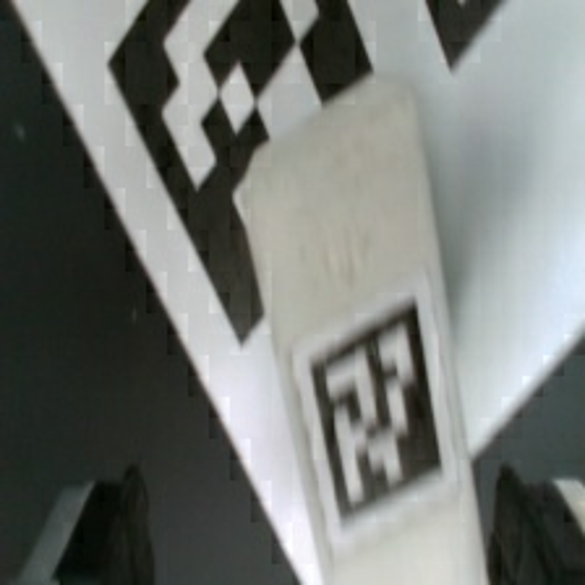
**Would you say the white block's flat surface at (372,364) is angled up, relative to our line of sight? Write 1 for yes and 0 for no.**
0

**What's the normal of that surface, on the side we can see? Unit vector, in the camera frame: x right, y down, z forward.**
x=-0.01, y=0.26, z=-0.96

